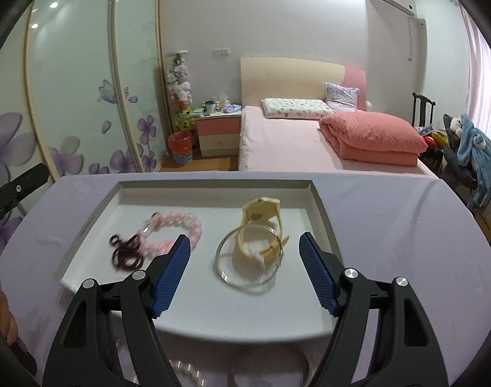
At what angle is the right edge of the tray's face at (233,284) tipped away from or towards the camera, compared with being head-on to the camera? Towards by 5°.
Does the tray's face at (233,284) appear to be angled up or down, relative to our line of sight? Up.
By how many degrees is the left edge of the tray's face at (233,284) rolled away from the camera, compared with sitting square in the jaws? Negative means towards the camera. 2
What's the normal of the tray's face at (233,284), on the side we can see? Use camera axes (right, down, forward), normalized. x=-0.03, y=-0.78, z=-0.62
